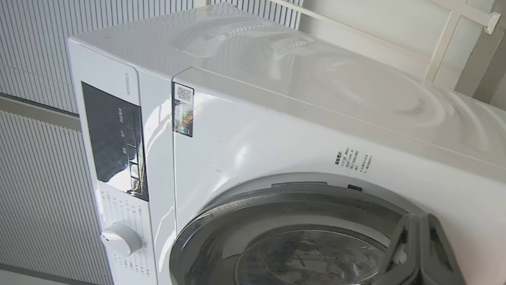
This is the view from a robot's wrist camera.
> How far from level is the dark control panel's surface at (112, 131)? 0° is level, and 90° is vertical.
84 degrees
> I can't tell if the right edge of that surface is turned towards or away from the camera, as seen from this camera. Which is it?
towards the camera
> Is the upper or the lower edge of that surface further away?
the lower edge
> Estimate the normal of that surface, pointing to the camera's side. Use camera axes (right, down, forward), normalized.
x=-0.45, y=0.41, z=-0.80
